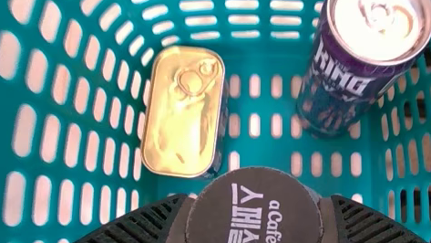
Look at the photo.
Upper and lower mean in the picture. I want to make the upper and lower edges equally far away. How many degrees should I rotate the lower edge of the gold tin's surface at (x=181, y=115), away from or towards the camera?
turn it 16° away from the camera
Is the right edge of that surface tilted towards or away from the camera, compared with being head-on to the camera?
towards the camera
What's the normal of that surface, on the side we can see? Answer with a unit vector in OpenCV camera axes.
x=-0.15, y=-0.26, z=-0.95
